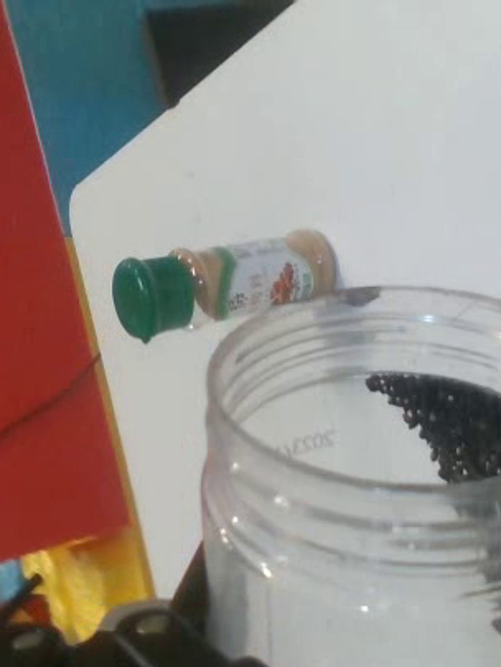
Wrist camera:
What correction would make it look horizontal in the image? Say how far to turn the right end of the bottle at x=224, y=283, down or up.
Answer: Turn it down by 10 degrees
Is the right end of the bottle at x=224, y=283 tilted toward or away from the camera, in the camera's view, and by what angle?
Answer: Away from the camera by 29 degrees
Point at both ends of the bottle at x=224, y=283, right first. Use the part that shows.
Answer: x=336, y=262 and x=114, y=303
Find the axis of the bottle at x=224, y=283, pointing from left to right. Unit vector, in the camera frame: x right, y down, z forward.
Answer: x=0.86, y=-0.18, z=0.49
